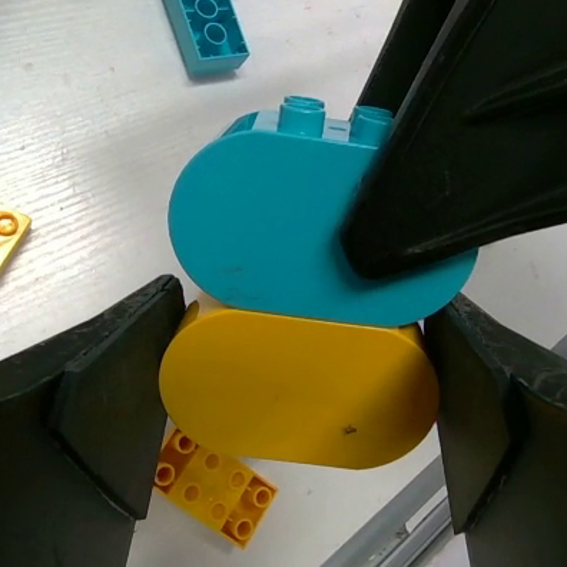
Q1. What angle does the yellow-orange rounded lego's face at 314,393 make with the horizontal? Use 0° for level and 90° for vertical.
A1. 44°

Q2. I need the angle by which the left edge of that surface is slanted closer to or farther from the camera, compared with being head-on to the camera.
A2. Farther by 2°

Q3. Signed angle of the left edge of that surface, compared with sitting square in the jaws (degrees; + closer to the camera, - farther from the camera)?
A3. 0

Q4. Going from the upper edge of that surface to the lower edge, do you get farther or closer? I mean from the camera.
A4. Farther

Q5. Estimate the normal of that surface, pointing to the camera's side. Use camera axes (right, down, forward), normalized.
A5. (-0.08, 0.44, -0.89)

